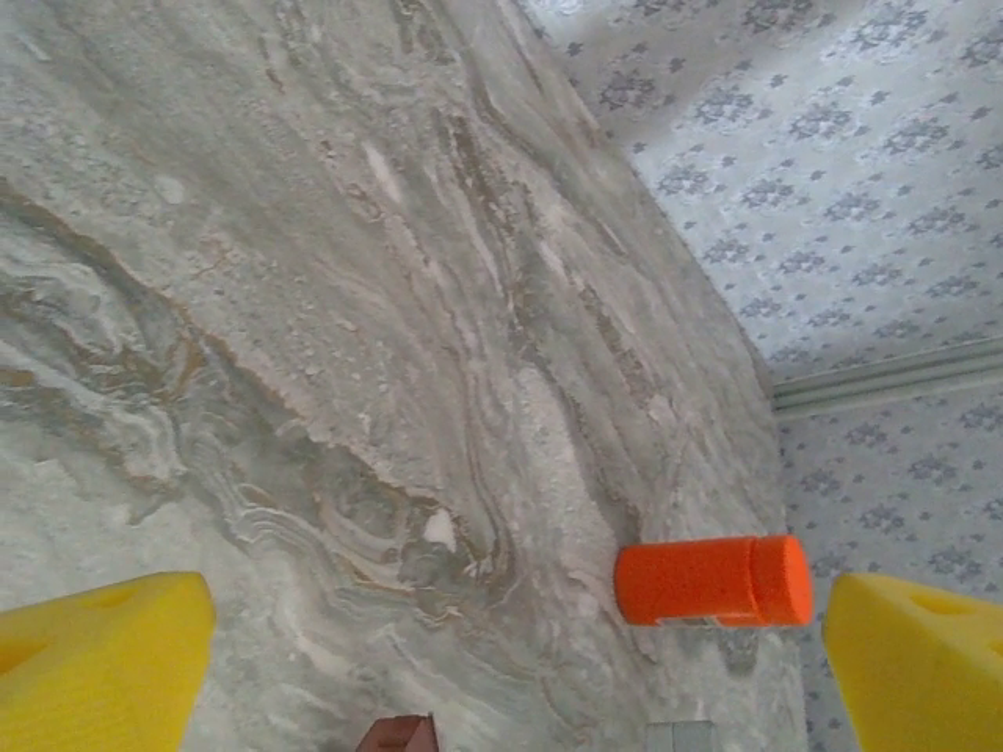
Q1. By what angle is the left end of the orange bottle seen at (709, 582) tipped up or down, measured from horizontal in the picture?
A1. 1° down

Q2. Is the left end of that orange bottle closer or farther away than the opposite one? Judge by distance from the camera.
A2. Farther away

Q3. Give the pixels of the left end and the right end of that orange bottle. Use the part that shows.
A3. (615, 583) and (810, 580)

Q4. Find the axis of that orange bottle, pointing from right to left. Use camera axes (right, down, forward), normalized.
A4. (-0.76, 0.21, 0.62)

